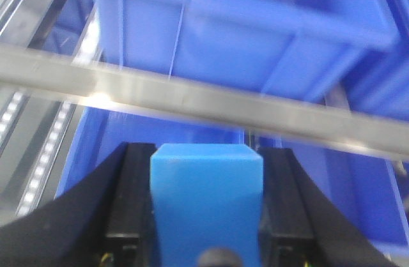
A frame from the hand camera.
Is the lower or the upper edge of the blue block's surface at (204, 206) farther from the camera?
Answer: The lower edge
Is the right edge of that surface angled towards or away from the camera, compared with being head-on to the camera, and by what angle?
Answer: Away from the camera by 5°
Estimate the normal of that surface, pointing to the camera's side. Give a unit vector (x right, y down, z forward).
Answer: (0.09, 0.22, -0.97)
